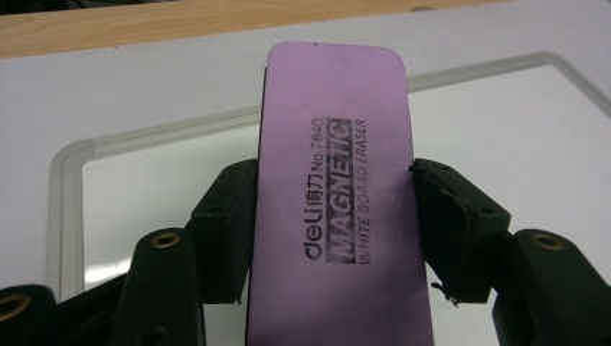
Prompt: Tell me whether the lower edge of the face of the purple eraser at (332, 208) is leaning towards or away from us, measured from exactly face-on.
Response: Towards

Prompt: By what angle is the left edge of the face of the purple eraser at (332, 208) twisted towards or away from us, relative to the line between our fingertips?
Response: 3 degrees towards

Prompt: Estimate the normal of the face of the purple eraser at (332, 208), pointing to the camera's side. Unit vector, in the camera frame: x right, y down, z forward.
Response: [0.06, -0.35, -0.93]

